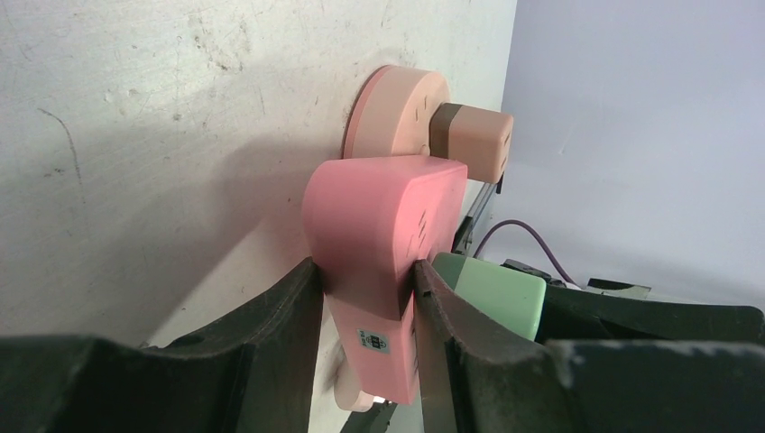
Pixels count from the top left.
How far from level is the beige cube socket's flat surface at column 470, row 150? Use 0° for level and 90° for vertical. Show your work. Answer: Normal (right, down, forward): [-0.43, 0.61, -0.66]
Up: [0.89, 0.24, -0.38]
Result: 89°
